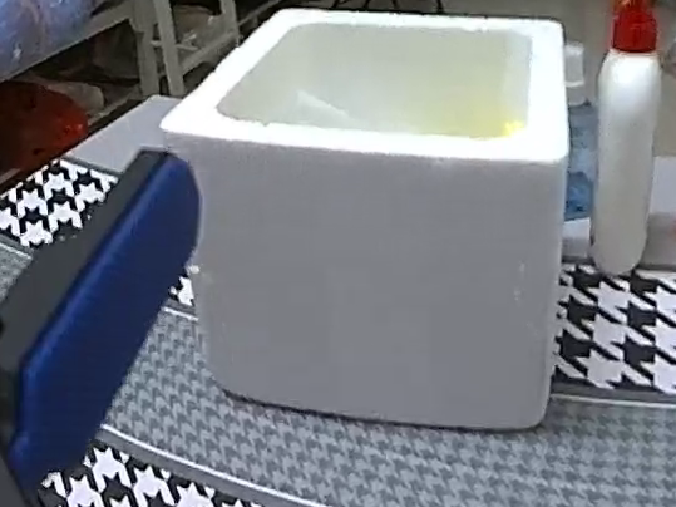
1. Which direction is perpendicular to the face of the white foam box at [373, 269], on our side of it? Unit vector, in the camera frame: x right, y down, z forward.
(-0.24, 0.56, -0.79)
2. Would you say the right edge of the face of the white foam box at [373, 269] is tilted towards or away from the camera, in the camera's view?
Towards
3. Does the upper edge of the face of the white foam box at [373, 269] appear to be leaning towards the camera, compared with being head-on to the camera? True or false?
True
